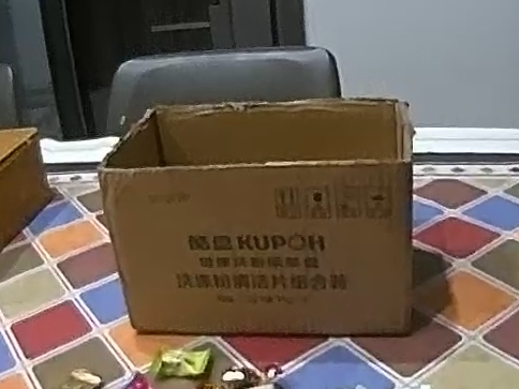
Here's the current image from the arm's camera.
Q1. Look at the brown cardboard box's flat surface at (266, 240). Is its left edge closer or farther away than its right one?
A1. farther away

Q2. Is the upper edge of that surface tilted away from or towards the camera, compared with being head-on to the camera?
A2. towards

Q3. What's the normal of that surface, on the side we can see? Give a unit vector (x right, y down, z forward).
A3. x=-0.18, y=0.46, z=-0.87

